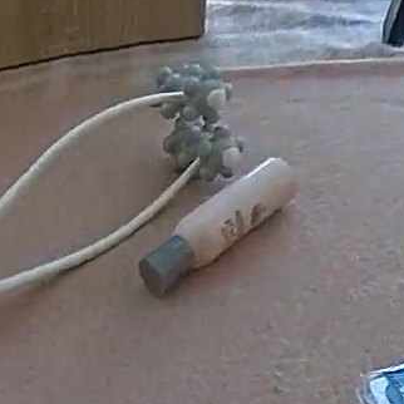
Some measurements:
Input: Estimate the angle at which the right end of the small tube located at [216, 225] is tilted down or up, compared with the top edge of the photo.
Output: 38 deg up
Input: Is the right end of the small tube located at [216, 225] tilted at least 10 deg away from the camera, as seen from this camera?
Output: yes
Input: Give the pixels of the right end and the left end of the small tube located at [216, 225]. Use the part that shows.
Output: [292, 169] and [144, 284]
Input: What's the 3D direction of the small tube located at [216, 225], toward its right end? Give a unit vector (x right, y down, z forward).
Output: x=0.73, y=-0.51, z=0.45
